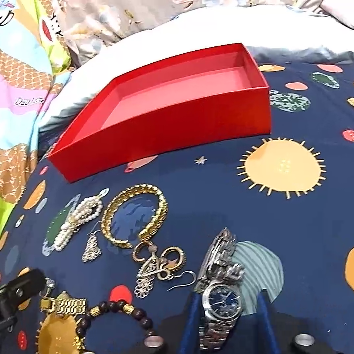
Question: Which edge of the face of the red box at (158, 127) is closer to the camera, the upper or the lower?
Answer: Upper

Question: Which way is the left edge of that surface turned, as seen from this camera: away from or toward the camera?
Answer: Away

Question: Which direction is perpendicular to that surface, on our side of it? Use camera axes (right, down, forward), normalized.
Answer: (-0.08, 0.72, -0.69)

